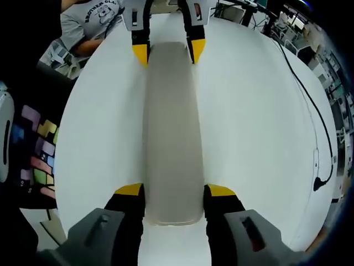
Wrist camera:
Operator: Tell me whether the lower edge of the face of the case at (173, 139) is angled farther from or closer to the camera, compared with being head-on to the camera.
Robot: Closer.
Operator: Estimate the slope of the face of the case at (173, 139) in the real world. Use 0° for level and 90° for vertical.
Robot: 3 degrees.
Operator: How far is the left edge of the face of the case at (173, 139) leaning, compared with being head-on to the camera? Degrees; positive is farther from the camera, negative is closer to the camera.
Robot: -1
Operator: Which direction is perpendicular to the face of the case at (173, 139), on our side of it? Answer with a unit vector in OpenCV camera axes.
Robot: x=0.04, y=-0.25, z=-0.97
